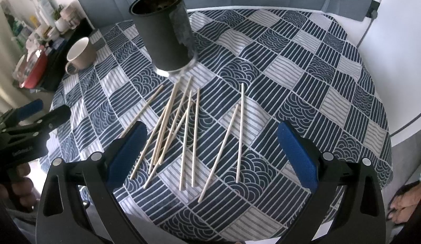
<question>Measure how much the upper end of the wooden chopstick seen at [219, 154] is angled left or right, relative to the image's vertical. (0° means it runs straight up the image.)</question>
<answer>right by 22 deg</answer>
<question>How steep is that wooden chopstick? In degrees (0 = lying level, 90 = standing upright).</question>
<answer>1 deg</answer>
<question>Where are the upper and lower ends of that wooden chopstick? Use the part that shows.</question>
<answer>[237, 104] and [198, 202]</answer>
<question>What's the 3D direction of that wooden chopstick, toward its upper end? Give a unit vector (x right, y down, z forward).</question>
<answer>x=0.37, y=-0.89, z=0.26</answer>
